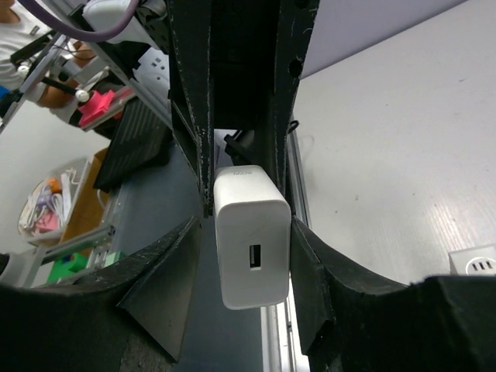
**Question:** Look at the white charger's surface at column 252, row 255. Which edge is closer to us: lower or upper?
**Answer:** upper

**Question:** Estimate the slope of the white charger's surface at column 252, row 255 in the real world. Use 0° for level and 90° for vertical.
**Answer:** 67°

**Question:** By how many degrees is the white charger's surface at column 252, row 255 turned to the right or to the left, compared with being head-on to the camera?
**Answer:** right by 7°

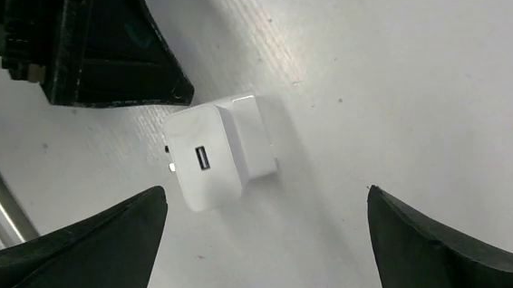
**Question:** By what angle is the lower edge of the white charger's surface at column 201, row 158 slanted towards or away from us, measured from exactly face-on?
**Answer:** away by 7°

